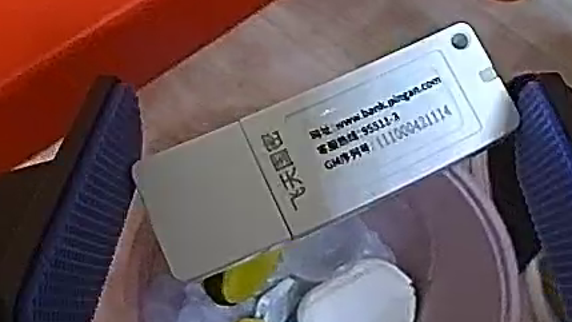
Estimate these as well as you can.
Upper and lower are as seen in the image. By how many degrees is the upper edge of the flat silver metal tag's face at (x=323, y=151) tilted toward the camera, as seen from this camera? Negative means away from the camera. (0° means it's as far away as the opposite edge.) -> -8
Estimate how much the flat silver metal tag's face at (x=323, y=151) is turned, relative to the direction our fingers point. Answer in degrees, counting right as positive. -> 7
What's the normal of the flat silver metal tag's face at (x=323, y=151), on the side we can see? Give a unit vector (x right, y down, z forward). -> [0.06, -0.12, -0.99]
